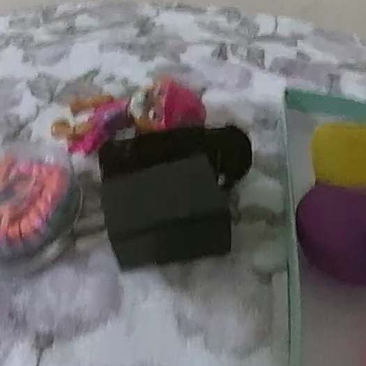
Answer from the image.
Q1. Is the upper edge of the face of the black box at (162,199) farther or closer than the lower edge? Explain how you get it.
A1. Normal (right, down, forward): (-0.12, -0.72, -0.69)
Result: farther

